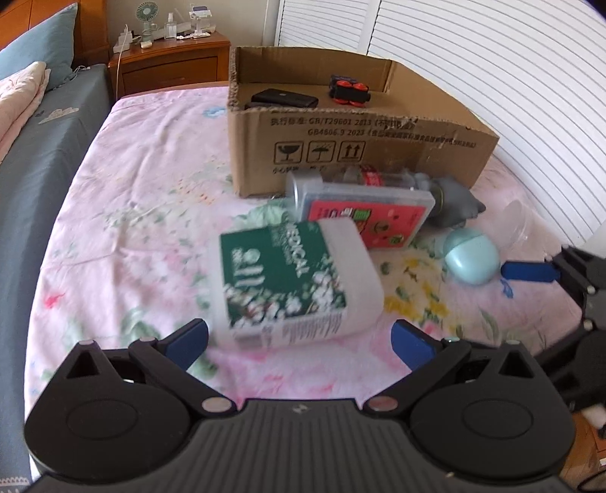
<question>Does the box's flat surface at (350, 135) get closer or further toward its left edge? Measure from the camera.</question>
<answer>closer</answer>
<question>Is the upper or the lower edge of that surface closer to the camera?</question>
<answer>the upper edge</answer>
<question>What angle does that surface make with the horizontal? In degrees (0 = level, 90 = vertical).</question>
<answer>89 deg</answer>
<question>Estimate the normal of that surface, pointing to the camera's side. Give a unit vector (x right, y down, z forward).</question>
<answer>(0.22, 0.78, -0.59)</answer>
